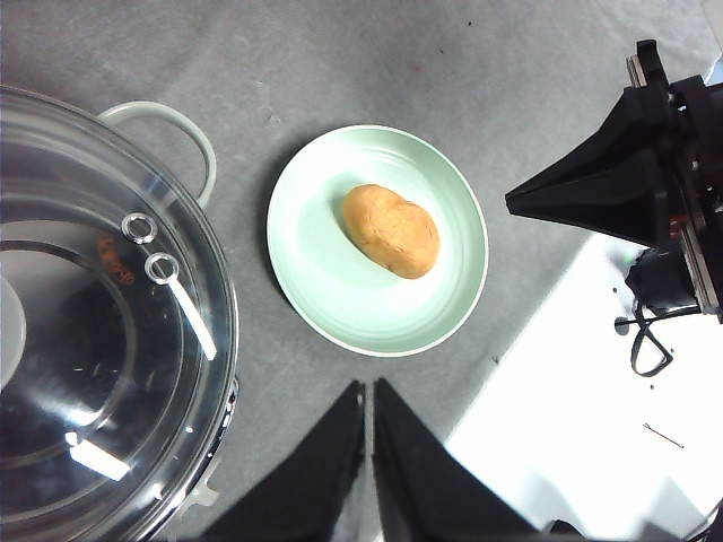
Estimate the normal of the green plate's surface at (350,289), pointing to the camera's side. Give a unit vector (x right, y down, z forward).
x=0.32, y=-0.18, z=-0.93
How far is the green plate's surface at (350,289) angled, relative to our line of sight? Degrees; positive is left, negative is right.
-18
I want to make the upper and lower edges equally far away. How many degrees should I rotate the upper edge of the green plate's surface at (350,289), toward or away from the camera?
turn it 9 deg toward the camera
